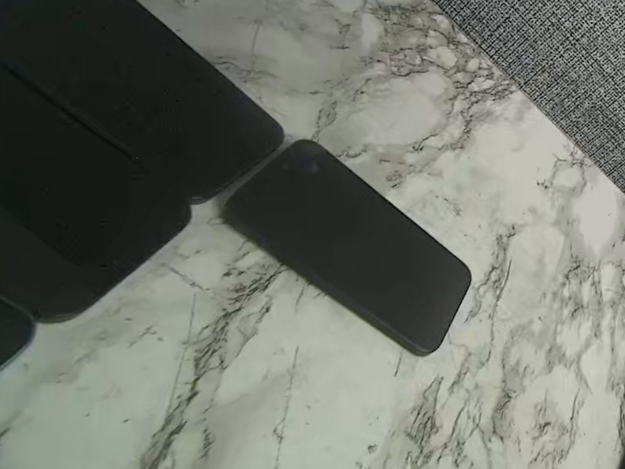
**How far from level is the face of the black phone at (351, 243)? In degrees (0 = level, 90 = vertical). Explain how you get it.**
Normal (right, down, forward): x=0.41, y=-0.42, z=-0.81
Up: x=0.40, y=-0.43, z=-0.81
Result: 1°

